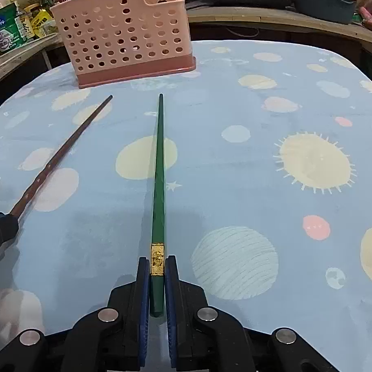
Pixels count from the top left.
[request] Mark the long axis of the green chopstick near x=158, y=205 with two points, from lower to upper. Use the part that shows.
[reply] x=156, y=317 and x=161, y=94
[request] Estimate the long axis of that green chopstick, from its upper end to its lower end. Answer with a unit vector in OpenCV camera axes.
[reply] (0.06, 0.67, -0.74)
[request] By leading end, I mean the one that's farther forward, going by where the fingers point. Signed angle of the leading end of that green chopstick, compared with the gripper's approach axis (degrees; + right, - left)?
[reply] 1
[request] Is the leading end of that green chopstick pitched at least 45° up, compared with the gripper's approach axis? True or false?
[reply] false
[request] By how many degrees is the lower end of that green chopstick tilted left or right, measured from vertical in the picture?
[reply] 1° left
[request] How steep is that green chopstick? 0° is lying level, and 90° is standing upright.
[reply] 4°
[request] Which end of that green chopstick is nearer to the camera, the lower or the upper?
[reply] lower
